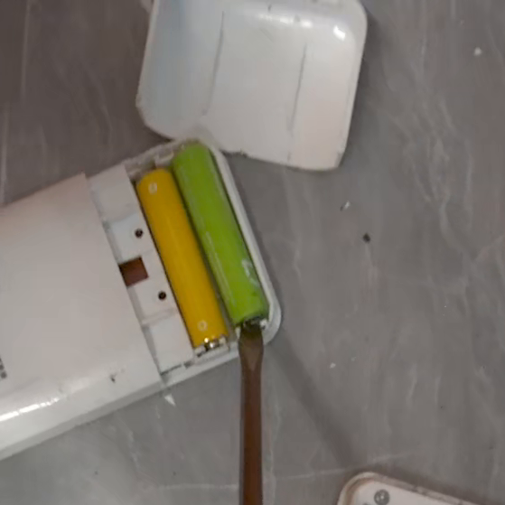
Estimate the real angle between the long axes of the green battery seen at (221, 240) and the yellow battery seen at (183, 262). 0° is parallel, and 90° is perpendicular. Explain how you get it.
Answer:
Ends: upper (186, 144); lower (252, 326)
Axis, lower to upper (right, down, forward): (-0.36, -0.87, 0.33)
Other ends: upper (150, 171); lower (212, 345)
Other axis, lower to upper: (-0.35, -0.87, 0.34)
Result: 1 degree
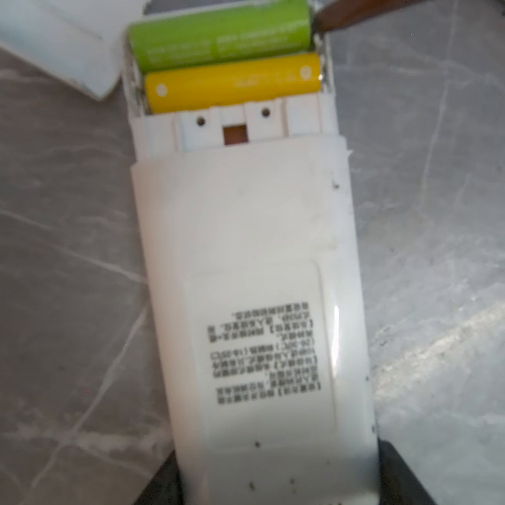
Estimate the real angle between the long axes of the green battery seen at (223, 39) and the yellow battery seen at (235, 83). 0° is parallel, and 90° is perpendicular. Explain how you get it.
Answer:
Ends: right (311, 34); left (130, 45)
Axis, left to right (right, down, forward): (0.99, -0.07, -0.08)
Other ends: right (321, 71); left (147, 96)
Other axis, left to right: (0.99, -0.14, -0.07)
Result: 4 degrees
